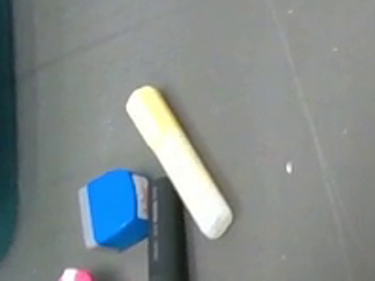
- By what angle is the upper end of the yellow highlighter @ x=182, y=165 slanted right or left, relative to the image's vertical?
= 31 degrees left
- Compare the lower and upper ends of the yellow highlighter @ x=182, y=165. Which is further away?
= upper
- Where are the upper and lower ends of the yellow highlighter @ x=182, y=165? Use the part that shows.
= x=137, y=90 and x=224, y=234
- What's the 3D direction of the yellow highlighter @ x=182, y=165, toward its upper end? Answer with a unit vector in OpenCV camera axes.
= [-0.36, -0.64, 0.68]
